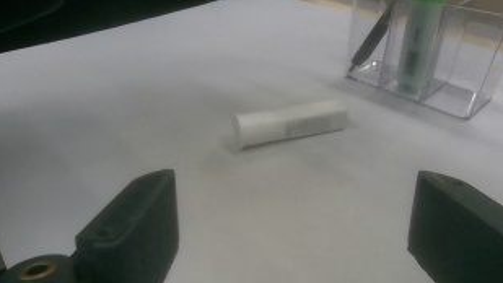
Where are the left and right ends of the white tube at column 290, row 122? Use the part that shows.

column 234, row 132 and column 346, row 113

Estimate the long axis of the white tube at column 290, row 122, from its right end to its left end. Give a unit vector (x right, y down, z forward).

(-0.95, 0.17, -0.26)

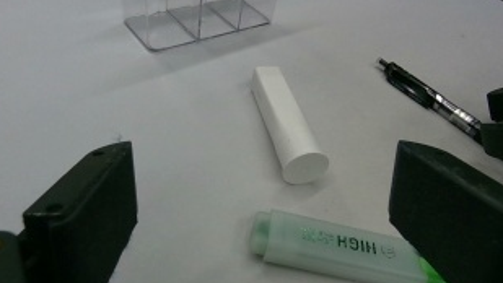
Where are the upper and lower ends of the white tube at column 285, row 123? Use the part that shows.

column 261, row 66 and column 310, row 181

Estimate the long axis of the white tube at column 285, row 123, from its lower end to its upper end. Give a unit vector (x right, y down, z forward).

(-0.22, -0.70, 0.68)

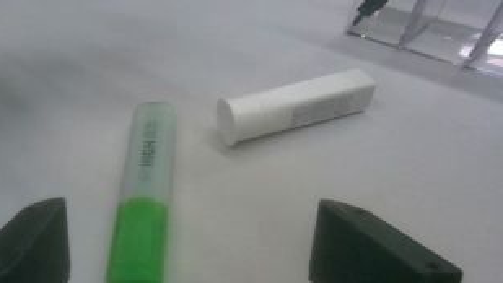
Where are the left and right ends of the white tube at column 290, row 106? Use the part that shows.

column 217, row 124 and column 375, row 86

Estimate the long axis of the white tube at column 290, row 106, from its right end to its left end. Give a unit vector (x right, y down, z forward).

(-0.87, 0.21, -0.45)

